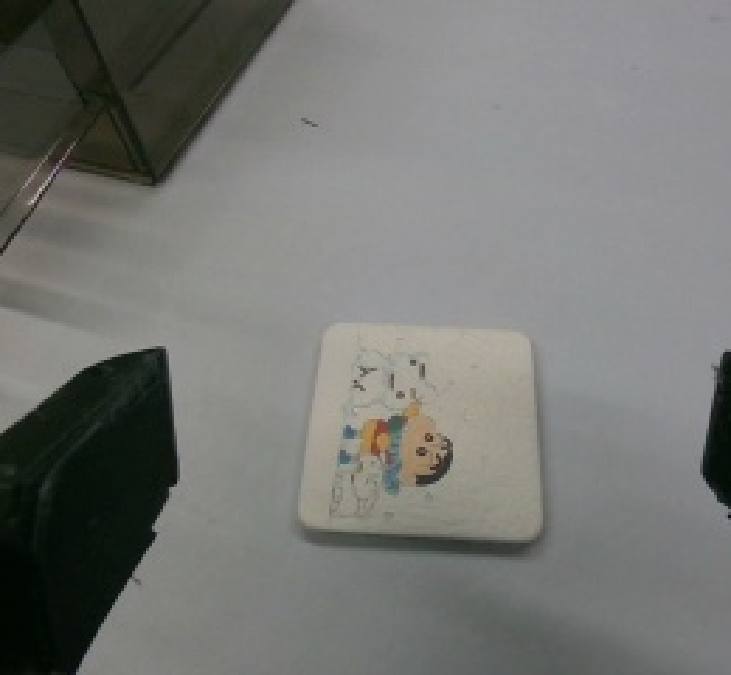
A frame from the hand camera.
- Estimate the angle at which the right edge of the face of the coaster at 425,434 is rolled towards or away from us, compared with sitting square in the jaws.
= 3 degrees towards
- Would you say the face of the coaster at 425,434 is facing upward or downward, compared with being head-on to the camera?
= up
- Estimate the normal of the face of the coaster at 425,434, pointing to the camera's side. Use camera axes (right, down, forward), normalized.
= [-0.06, -0.52, -0.85]
